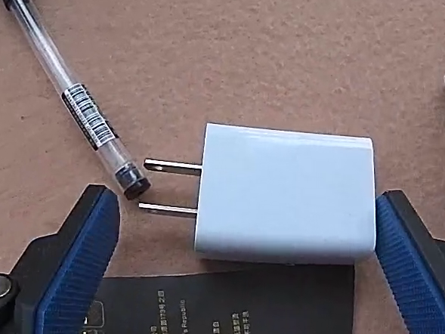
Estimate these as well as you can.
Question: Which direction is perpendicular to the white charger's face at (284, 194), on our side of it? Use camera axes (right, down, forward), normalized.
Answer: (0.04, -0.29, -0.96)

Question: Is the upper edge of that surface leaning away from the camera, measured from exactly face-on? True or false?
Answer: True.

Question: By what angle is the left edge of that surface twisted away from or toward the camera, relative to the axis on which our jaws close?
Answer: Toward by 4 deg.

